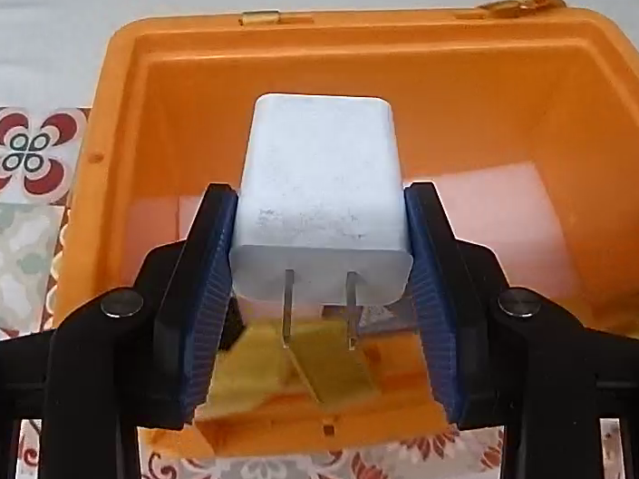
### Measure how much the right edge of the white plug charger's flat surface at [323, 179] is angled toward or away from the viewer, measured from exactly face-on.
2 deg away from the viewer

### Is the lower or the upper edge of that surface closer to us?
the lower edge

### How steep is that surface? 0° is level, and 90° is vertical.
3 deg

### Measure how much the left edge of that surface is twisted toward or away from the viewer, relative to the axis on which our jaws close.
0 deg

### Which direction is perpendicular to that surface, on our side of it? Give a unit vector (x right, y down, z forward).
[0.02, -0.49, -0.87]

